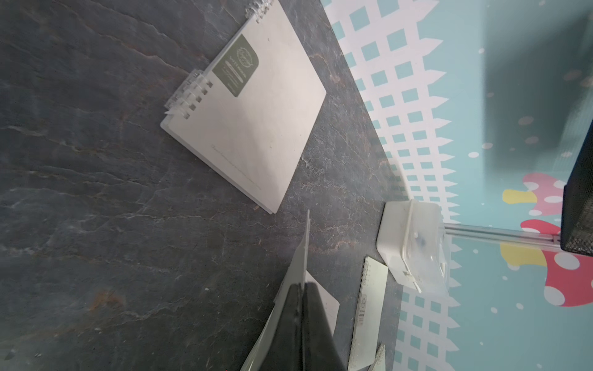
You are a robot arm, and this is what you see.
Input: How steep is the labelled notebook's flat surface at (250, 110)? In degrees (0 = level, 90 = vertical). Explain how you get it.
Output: Normal (right, down, forward): x=0.76, y=0.04, z=-0.65
Up: x=0.75, y=0.05, z=-0.66
Result: 0 degrees
